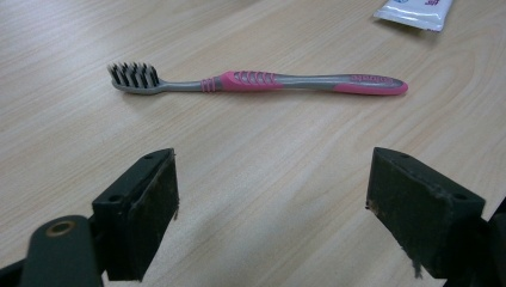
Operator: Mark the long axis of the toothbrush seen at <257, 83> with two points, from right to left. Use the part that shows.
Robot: <408, 83> and <109, 84>
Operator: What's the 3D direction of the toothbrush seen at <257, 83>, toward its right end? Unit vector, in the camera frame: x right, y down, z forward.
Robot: x=1.00, y=0.00, z=-0.02
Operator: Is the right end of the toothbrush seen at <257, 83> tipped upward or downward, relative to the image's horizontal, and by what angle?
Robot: 0 deg
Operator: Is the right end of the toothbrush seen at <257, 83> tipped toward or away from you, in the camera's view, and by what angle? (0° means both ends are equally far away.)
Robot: 0 deg
